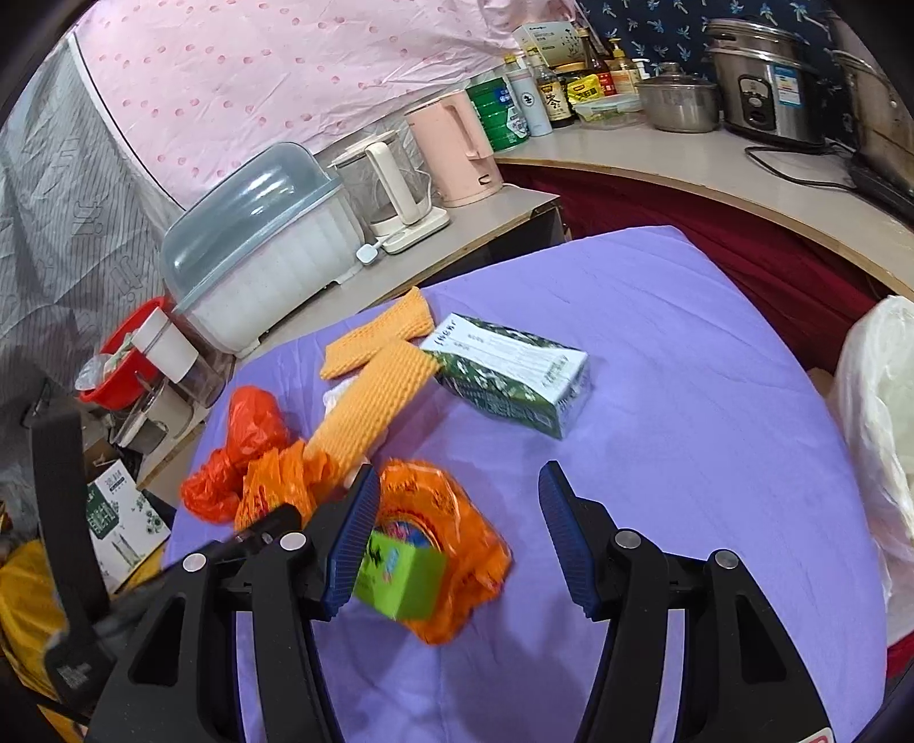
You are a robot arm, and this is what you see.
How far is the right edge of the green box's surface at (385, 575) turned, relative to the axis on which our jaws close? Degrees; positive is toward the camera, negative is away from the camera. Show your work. Normal (right, down, forward): x=-0.50, y=-0.50, z=-0.71
Line between the fingertips: x=1.00, y=0.00, z=-0.01
Result: 30
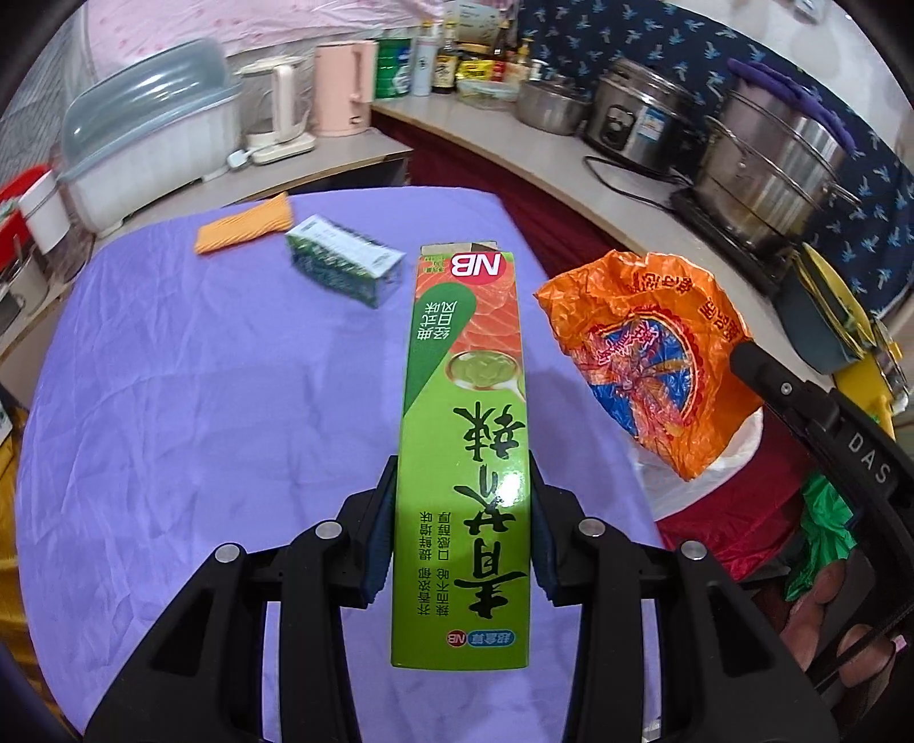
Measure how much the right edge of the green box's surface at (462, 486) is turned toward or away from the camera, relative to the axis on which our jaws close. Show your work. Normal (right, down, forward): x=-0.05, y=-0.43, z=-0.90
Line between the fingertips: x=1.00, y=0.01, z=0.01
Result: toward by 3 degrees
